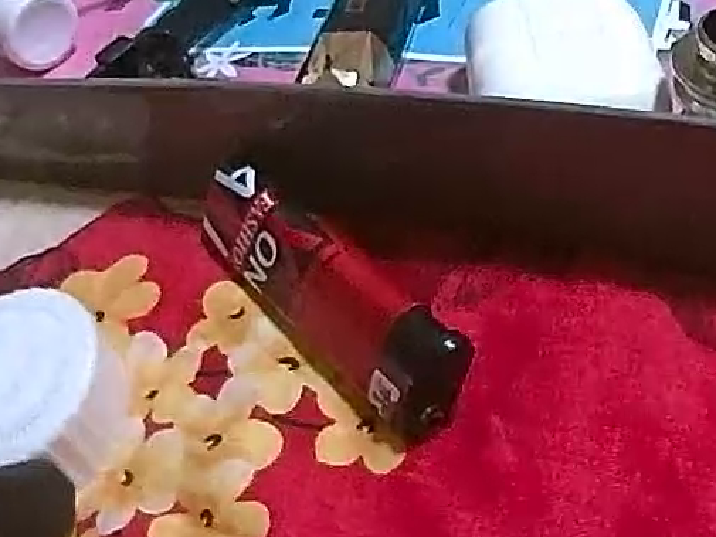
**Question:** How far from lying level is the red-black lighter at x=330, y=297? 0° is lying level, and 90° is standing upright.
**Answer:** 3 deg

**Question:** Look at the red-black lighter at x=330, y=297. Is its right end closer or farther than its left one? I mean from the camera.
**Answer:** closer

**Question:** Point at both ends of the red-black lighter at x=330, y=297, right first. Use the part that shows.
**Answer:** x=453, y=415 and x=209, y=178

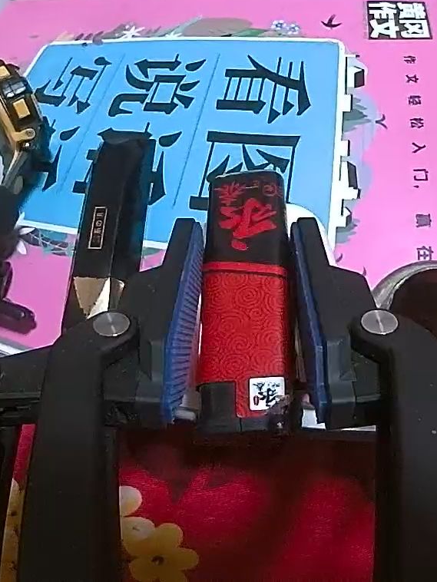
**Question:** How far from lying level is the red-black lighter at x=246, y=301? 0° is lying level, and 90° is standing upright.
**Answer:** 6 deg

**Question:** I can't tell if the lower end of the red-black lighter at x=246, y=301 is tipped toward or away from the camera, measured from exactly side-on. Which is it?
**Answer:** toward

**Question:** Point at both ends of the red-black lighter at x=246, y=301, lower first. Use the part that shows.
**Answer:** x=245, y=430 and x=248, y=170

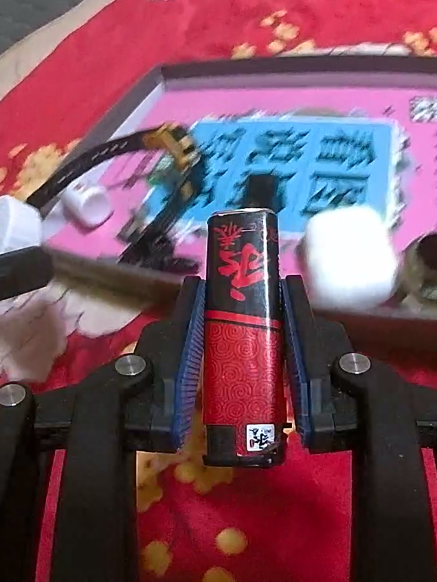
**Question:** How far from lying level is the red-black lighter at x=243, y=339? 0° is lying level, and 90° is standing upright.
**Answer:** 11 deg

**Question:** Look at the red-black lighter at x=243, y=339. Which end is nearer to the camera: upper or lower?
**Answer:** lower

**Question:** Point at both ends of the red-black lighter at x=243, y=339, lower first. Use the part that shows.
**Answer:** x=244, y=467 and x=242, y=208

